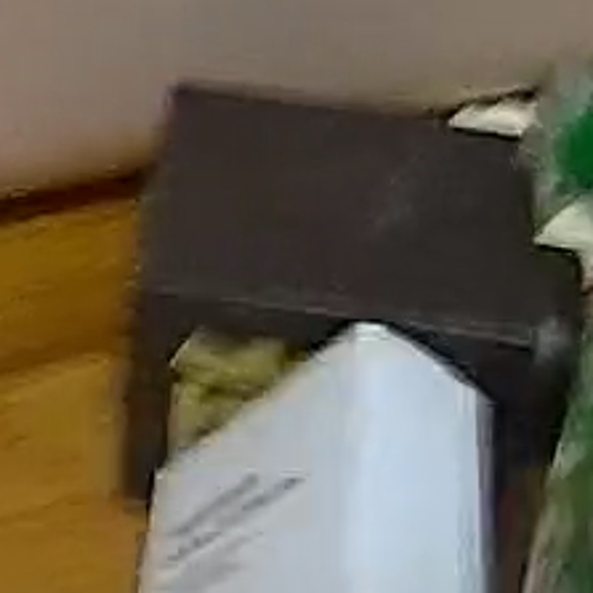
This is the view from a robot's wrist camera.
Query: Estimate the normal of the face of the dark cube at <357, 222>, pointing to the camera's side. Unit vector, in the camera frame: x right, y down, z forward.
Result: (0.07, -0.76, -0.65)
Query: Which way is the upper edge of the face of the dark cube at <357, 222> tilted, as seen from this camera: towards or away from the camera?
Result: away
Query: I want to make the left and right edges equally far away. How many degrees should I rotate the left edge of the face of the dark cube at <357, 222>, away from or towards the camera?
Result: turn it 8 degrees away from the camera
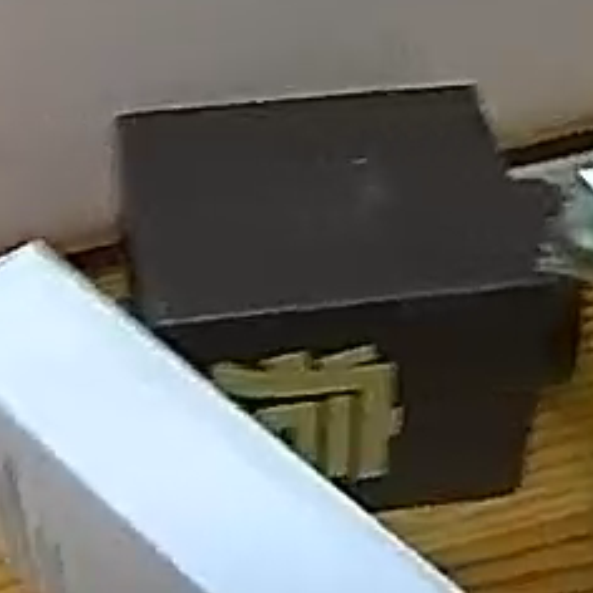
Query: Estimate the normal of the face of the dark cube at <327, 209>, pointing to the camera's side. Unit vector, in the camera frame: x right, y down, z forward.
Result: (0.03, -0.72, -0.70)
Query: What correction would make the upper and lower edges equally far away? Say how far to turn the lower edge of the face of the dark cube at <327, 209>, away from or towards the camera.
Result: turn it 48 degrees away from the camera
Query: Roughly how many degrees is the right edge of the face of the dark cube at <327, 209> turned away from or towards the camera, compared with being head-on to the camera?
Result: 4 degrees away
